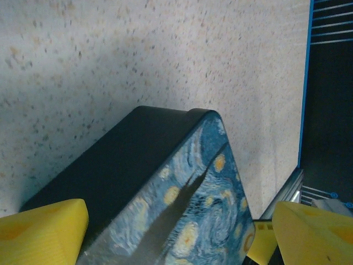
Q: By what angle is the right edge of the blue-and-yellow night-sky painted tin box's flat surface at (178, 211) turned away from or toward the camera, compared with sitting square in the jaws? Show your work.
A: Normal (right, down, forward): [0.71, 0.16, -0.68]
Line between the fingertips: [1.00, 0.00, -0.02]
Result: 46 degrees away.
